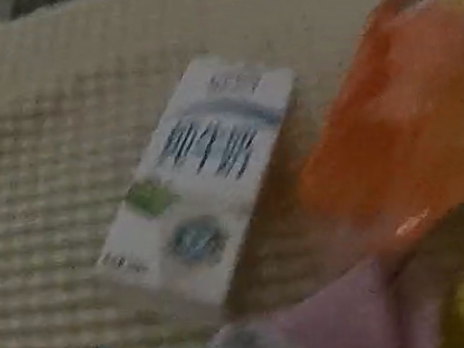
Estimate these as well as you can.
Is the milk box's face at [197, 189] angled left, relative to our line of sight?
Yes
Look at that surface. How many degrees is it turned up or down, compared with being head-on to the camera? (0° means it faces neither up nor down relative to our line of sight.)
32 deg up
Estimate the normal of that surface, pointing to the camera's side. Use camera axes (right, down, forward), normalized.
[-0.12, -0.54, -0.83]
